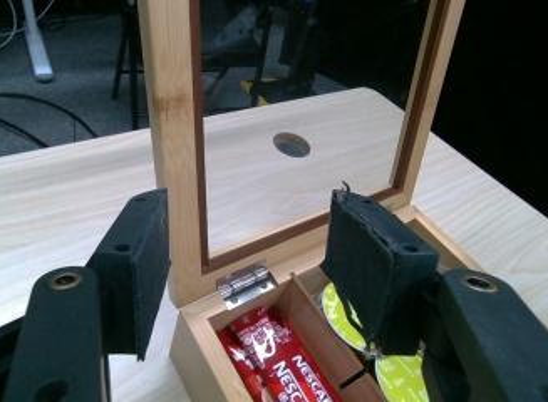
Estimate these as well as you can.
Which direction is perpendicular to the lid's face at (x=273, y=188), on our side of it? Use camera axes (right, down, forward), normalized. [0.69, 0.33, -0.65]
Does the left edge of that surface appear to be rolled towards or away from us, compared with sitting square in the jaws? towards us
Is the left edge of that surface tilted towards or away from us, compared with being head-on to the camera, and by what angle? towards us by 46 deg
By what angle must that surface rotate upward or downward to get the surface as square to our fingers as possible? turn it upward by 7 deg
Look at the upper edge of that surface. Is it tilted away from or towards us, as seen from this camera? towards us
